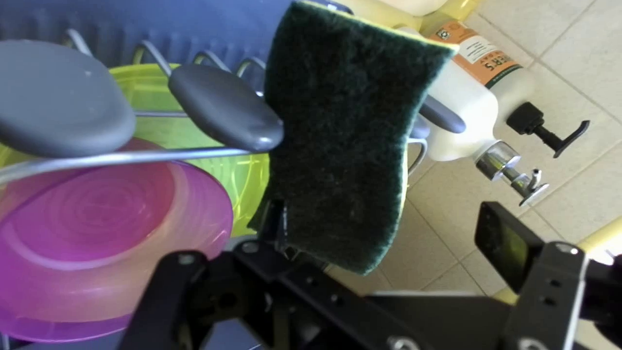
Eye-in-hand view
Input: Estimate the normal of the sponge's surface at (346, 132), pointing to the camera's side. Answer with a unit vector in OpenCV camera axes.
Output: x=-0.33, y=0.44, z=-0.83
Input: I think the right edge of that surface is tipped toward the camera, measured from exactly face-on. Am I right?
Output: yep
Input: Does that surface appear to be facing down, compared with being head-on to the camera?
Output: yep
